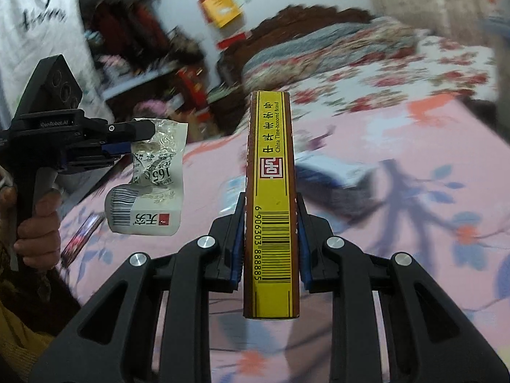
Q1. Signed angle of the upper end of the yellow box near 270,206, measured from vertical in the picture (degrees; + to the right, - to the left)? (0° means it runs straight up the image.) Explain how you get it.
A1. Ends: upper 268,91; lower 272,319
Result: -1

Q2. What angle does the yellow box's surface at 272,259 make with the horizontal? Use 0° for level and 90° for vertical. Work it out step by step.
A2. Normal (right, down, forward): [-0.09, -0.47, -0.88]
Up: [-0.34, -0.76, -0.55]
Result: 29°.

